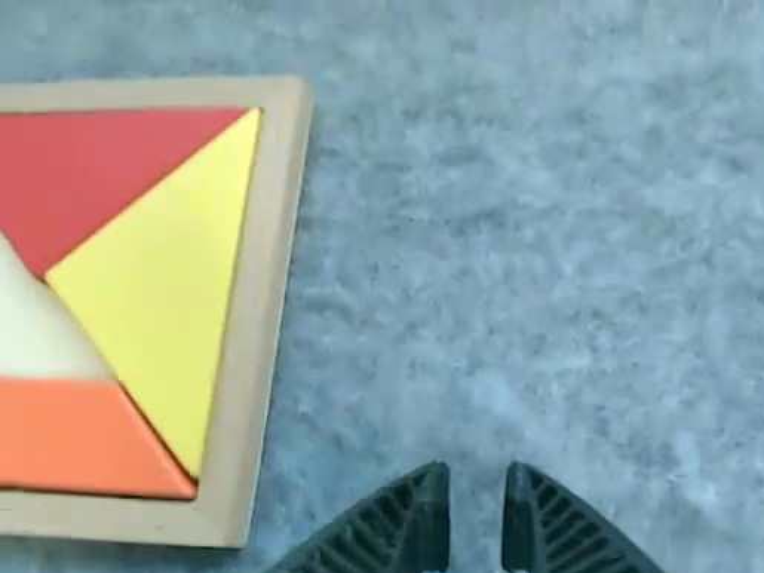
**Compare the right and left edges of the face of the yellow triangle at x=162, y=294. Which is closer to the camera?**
Right

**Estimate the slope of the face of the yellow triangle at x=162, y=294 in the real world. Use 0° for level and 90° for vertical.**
1°

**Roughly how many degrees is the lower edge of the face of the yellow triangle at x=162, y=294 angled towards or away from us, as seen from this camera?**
Towards by 25°

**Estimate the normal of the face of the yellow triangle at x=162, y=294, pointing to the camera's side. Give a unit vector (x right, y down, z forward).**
(-0.22, -0.39, -0.89)

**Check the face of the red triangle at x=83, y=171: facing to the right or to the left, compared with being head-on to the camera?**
Left

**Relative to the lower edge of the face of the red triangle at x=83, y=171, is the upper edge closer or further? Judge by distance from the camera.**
Further

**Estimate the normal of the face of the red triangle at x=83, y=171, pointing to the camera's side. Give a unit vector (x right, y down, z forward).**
(-0.24, -0.40, -0.89)

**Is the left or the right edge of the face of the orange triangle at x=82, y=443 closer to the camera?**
Right

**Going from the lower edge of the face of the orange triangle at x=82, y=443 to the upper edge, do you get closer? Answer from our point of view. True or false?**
False

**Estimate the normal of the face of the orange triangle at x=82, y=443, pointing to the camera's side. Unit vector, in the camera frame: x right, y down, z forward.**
(-0.24, -0.37, -0.90)

